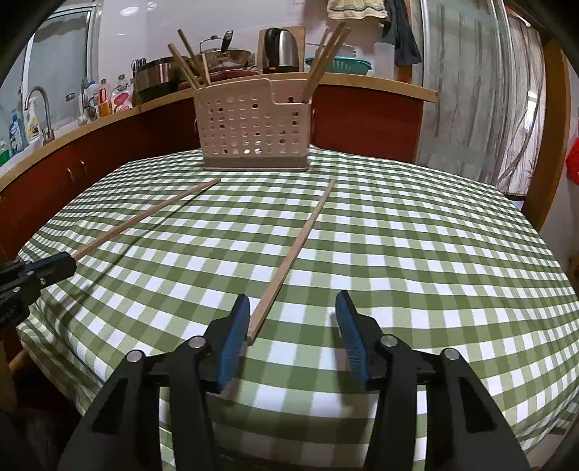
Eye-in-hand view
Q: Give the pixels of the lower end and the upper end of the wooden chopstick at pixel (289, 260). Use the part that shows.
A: (244, 341) and (334, 179)
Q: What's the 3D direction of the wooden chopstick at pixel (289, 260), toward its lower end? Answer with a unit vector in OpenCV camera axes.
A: (-0.35, 0.54, -0.77)
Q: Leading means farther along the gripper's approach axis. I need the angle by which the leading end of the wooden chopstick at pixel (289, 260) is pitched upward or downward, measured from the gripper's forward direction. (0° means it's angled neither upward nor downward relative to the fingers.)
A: Up by 23°.
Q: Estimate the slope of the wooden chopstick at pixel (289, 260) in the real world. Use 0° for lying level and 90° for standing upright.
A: 2°.
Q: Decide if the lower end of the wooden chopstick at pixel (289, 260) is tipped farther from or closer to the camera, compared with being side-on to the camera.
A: Closer.
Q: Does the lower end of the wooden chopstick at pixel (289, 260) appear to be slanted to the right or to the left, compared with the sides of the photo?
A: Left.
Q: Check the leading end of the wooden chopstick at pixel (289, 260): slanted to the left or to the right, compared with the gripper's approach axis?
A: Right.
